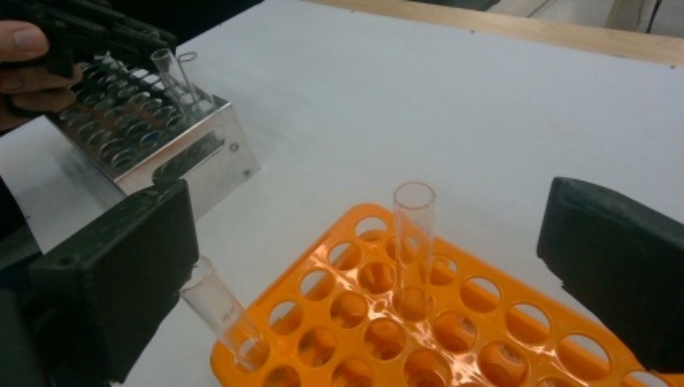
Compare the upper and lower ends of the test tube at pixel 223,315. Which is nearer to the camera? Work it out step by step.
Ends: upper 185,267; lower 262,364
Axis, lower to upper (right, down, forward): (-0.13, -0.71, -0.69)
Result: The upper end.
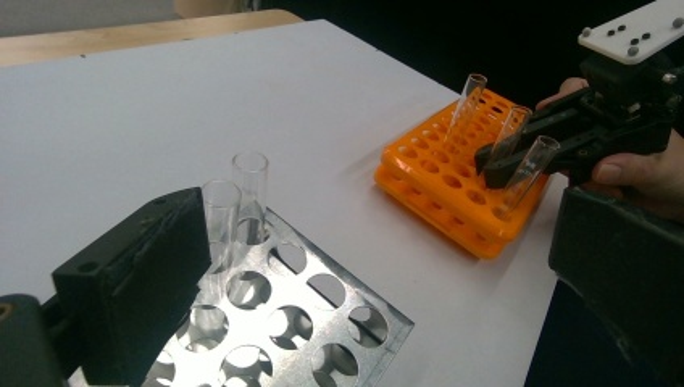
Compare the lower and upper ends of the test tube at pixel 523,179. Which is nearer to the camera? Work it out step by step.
Ends: upper 551,138; lower 498,217
Axis, lower to upper (right, down, forward): (0.15, -0.72, -0.68)
Result: The upper end.
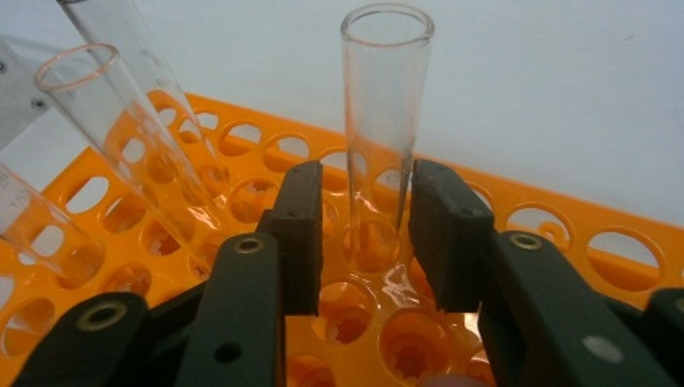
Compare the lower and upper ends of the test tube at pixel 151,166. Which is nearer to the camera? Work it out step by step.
Ends: upper 63,52; lower 222,257
Axis, lower to upper (right, down, forward): (-0.05, -0.57, -0.82)
Result: The upper end.
